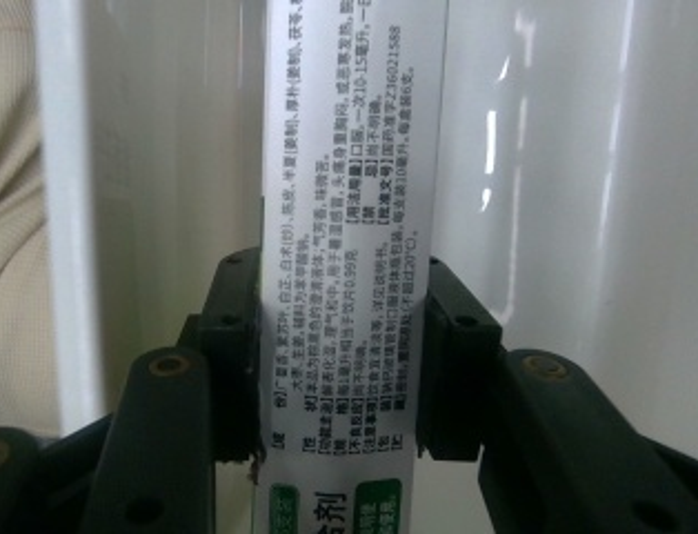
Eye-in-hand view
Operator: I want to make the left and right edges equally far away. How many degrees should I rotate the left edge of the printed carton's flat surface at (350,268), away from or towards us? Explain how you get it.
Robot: Normal (right, down, forward): (0.13, 0.16, -0.98)
Result: Turn it away from us by 8°
